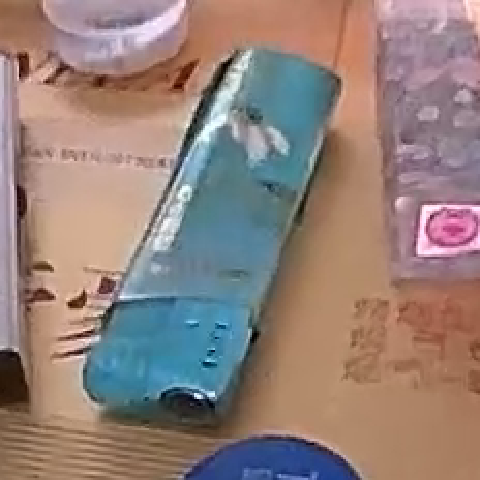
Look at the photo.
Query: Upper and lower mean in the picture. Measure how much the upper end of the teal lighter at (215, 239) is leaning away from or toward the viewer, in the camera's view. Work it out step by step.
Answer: Ends: upper (286, 50); lower (144, 428)
Axis, lower to upper (right, down, forward): (0.26, -0.71, 0.65)
Result: away by 42 deg
